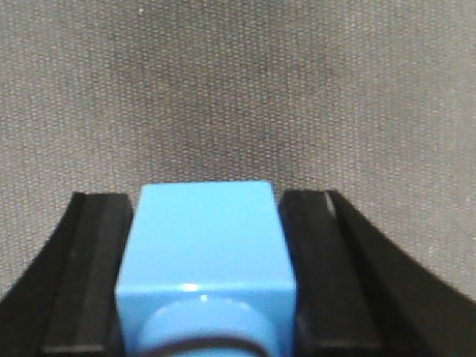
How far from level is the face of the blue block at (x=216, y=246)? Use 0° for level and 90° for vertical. 76°
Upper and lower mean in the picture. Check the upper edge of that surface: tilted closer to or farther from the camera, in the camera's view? farther from the camera
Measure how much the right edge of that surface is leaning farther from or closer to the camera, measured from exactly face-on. 2° closer to the camera
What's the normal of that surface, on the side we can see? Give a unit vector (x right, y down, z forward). x=0.00, y=-0.87, z=-0.49
